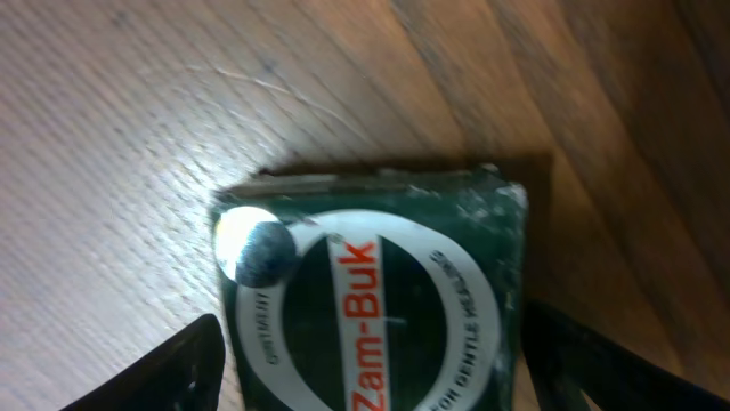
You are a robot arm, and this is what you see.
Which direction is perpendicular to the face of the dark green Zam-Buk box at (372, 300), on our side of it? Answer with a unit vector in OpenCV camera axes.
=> [-0.06, 0.23, -0.97]
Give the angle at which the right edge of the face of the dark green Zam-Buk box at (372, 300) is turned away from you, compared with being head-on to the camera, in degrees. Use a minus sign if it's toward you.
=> -3
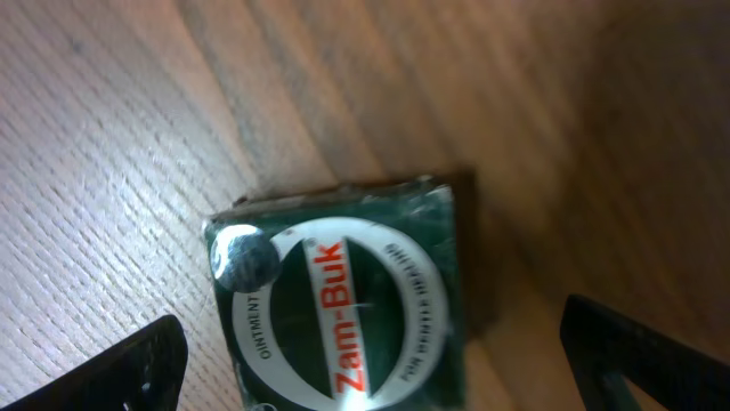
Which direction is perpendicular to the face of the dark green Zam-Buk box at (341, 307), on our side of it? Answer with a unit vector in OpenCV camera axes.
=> [0.03, 0.16, -0.99]
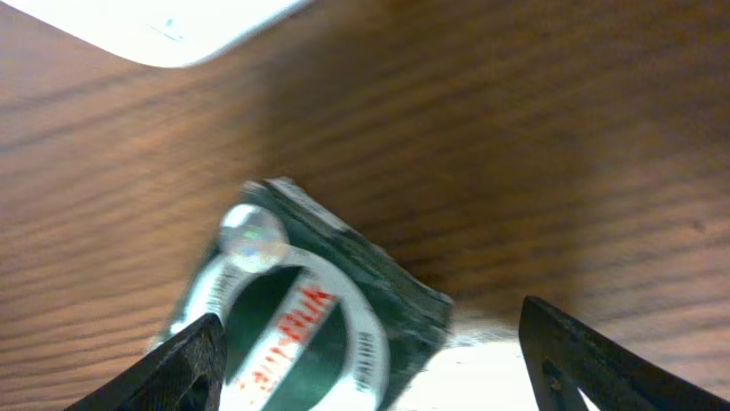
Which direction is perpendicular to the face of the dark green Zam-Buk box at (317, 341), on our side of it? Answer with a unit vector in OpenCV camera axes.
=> [-0.25, 0.10, -0.96]
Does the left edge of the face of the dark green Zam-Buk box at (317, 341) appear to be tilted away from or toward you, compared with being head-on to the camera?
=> Away from me.
